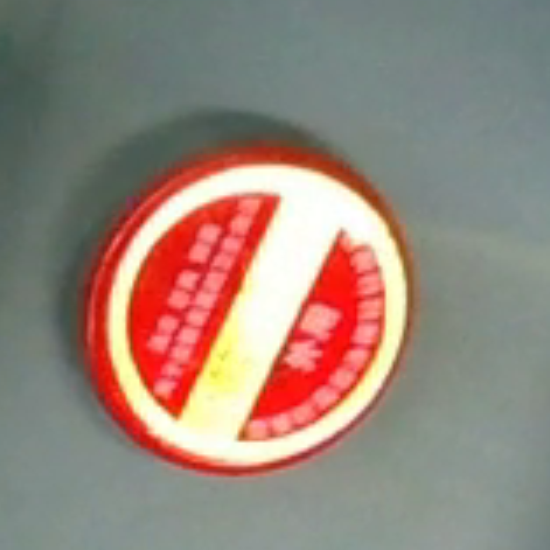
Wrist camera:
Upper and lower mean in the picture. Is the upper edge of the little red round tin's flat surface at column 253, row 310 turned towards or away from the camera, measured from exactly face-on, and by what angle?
Towards by 6°.
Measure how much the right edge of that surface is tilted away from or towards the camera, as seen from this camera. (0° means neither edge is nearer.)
Away by 8°.
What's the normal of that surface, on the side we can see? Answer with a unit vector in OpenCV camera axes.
x=0.15, y=0.09, z=-0.98
